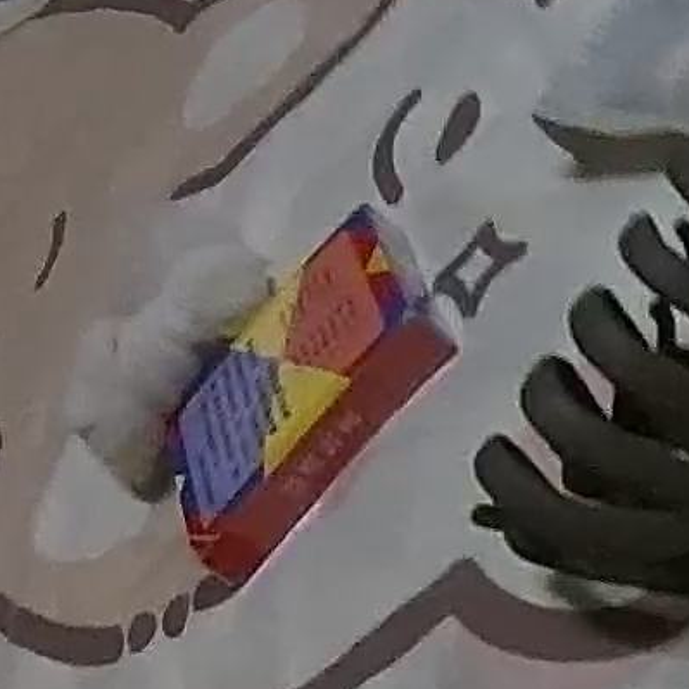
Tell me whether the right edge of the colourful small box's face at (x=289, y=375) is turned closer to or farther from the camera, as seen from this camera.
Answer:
Closer to the camera.
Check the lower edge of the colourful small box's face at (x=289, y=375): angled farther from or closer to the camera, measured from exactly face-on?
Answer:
Closer to the camera.
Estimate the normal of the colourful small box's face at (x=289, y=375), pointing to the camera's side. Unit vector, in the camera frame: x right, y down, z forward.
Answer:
(-0.69, -0.48, -0.54)
